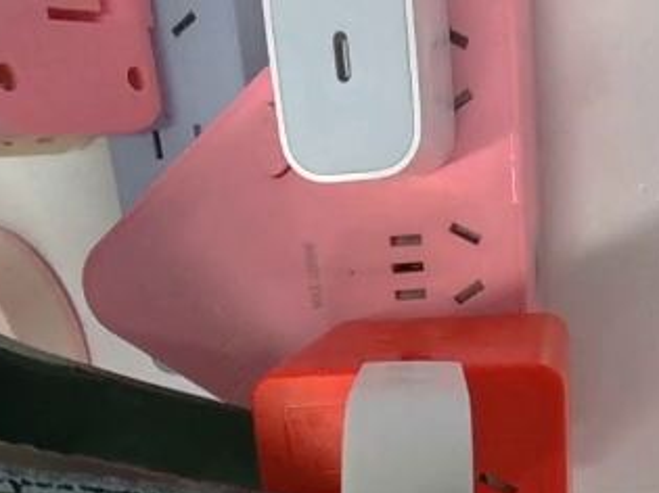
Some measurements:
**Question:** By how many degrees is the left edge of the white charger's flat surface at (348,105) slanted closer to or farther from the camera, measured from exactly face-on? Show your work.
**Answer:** Normal (right, down, forward): x=-0.21, y=0.18, z=-0.96
Result: Farther from the camera by 11°

